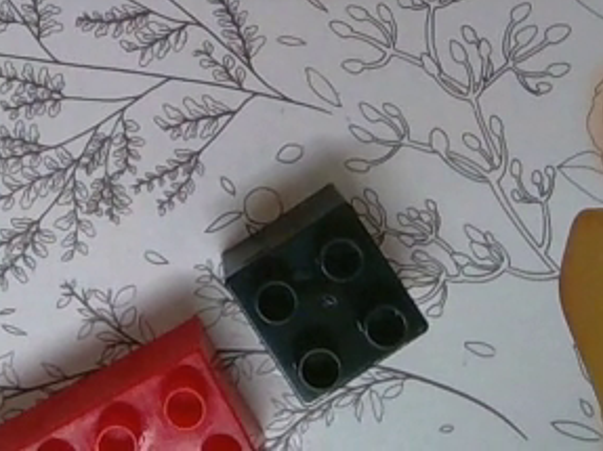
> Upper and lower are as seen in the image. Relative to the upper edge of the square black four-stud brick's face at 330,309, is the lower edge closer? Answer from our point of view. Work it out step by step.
Normal (right, down, forward): x=0.10, y=0.21, z=-0.97
Result: No.
